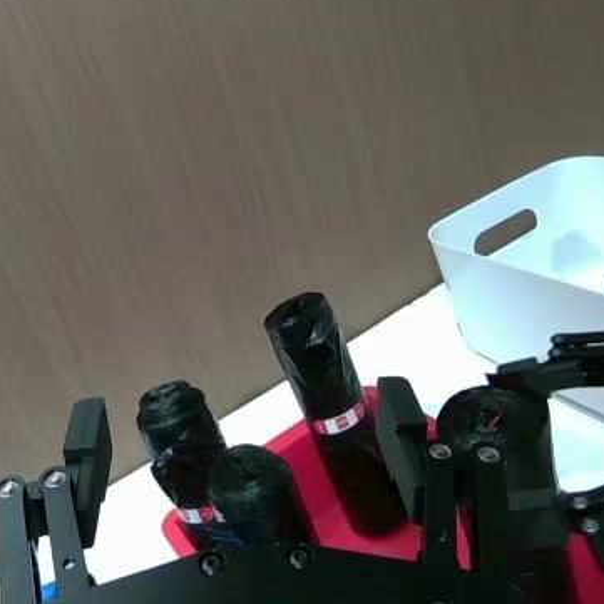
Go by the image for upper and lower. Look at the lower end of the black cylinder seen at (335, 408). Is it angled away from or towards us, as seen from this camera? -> away
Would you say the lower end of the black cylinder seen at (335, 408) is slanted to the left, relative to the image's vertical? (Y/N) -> N
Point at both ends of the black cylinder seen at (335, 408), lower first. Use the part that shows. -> (383, 532) and (292, 297)
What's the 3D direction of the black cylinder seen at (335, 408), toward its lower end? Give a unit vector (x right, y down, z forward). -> (0.33, 0.88, 0.34)
